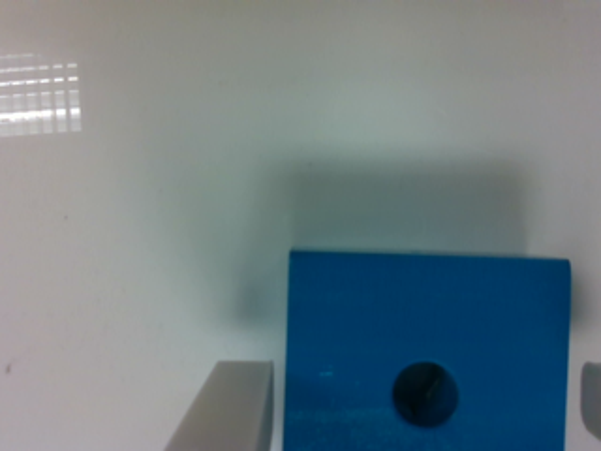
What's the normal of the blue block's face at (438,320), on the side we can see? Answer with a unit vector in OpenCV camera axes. (0.00, -0.01, -1.00)
